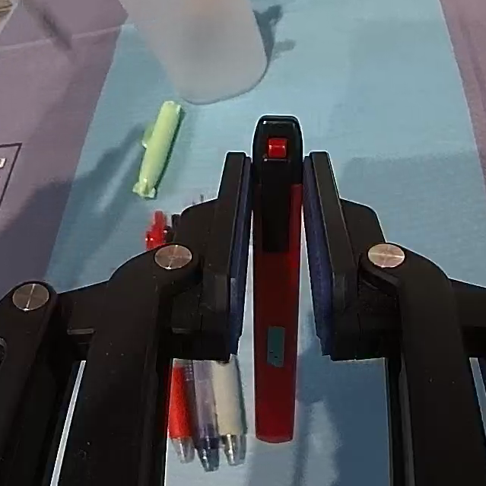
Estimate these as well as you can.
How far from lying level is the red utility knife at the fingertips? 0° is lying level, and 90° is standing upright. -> 40°
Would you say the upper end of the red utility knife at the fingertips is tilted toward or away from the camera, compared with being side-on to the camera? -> Toward
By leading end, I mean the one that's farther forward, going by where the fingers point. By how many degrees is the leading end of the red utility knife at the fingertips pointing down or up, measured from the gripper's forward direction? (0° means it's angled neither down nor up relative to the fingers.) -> Up by 72°
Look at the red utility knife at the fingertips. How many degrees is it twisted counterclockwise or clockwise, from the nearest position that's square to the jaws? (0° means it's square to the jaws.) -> 0°
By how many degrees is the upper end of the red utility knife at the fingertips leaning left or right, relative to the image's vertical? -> Right by 1°
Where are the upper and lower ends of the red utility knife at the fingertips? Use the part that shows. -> (278, 116) and (275, 443)
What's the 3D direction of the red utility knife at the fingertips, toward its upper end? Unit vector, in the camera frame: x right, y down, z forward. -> x=0.00, y=-0.94, z=-0.35
